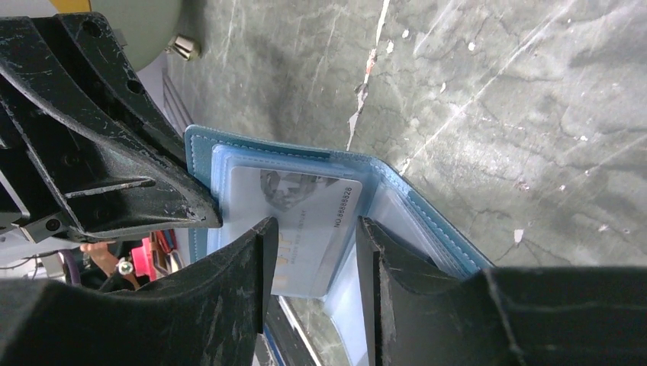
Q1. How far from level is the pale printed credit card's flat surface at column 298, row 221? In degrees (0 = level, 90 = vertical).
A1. 56 deg

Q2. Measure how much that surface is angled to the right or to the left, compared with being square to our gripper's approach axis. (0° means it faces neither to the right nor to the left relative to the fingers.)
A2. 2 deg left

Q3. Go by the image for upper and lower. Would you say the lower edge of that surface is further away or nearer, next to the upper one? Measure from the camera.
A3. Further away

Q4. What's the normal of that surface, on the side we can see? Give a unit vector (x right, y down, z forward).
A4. x=-0.06, y=0.56, z=-0.83

